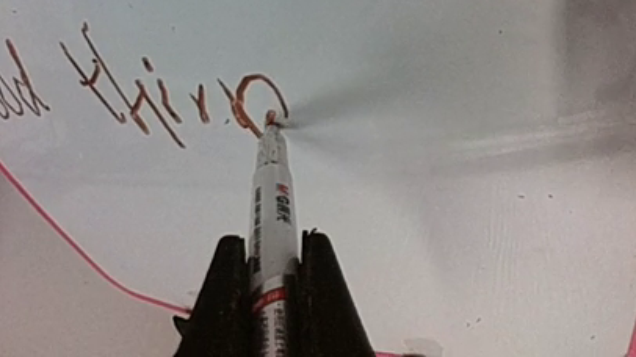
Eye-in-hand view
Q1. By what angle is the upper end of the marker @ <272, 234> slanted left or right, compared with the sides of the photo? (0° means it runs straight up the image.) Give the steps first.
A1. Ends: upper <276, 112>; lower <268, 356>
Result: 2 deg right

